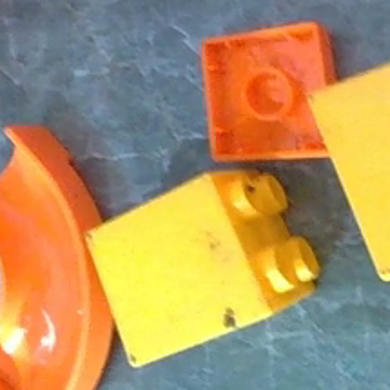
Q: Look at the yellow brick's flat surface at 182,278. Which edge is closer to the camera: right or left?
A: Right.
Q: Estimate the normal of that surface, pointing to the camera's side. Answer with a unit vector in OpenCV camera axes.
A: (-0.43, 0.06, -0.90)
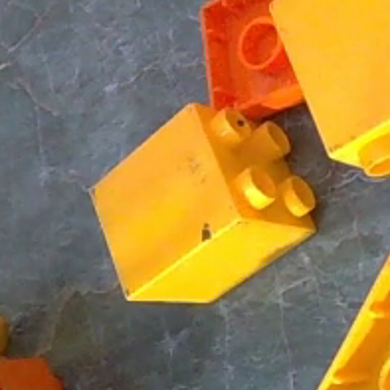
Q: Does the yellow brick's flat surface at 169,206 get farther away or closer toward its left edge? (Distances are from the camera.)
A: Farther away.
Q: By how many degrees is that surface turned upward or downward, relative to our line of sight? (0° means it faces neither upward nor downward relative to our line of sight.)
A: Up by 9°.
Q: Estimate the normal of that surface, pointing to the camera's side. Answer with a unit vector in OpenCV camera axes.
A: (-0.65, -0.13, -0.75)
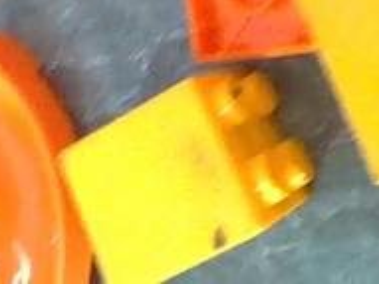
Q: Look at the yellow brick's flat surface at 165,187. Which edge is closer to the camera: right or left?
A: Right.
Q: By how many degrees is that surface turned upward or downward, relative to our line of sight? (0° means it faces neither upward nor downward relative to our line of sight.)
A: Down by 12°.
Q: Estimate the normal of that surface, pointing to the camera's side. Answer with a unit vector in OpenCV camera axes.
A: (-0.42, 0.15, -0.90)
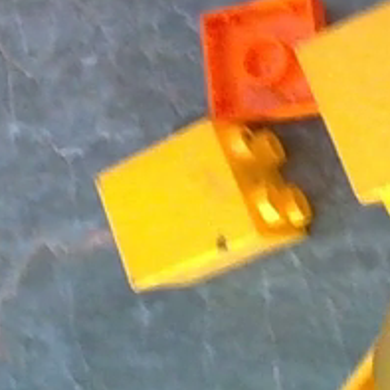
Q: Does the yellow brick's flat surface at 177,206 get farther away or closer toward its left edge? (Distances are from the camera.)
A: Farther away.
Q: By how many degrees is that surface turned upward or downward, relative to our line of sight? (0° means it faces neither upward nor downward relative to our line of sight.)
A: Up by 1°.
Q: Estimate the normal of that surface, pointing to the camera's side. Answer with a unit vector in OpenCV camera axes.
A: (-0.46, -0.02, -0.89)
